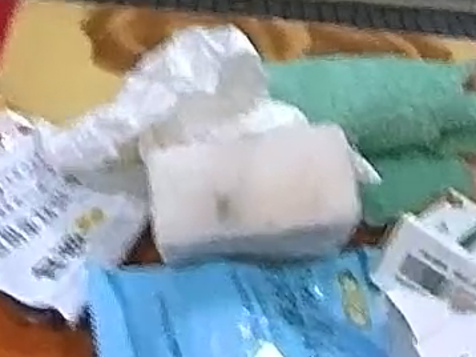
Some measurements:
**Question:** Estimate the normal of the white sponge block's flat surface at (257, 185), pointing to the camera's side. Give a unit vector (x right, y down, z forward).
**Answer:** x=0.06, y=-0.23, z=-0.97

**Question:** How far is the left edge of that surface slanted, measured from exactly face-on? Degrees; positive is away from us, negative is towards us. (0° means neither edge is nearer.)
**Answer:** -5

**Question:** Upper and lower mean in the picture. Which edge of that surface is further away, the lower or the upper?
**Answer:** The upper edge.

